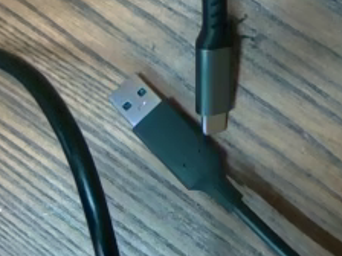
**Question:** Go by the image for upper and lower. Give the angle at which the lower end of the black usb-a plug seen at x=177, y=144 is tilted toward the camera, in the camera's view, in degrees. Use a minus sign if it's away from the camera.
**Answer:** 2

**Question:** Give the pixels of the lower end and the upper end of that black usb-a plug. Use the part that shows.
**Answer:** x=235, y=203 and x=120, y=85

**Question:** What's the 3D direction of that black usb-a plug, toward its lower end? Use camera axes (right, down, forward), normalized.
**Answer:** [0.70, 0.71, -0.06]

